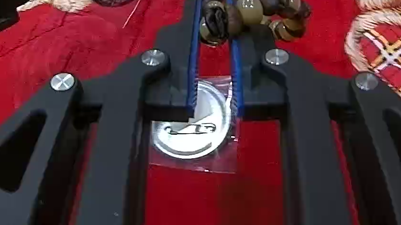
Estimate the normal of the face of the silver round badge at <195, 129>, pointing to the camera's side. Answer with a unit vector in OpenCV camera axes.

[-0.33, -0.21, -0.92]

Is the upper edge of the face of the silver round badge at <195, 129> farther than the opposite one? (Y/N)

Y

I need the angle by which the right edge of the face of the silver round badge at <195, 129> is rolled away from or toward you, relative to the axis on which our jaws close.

17 degrees toward me.

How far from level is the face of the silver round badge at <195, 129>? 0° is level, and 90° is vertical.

2 degrees.

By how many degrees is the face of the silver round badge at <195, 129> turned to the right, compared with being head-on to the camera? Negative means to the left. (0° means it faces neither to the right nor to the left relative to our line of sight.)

-20

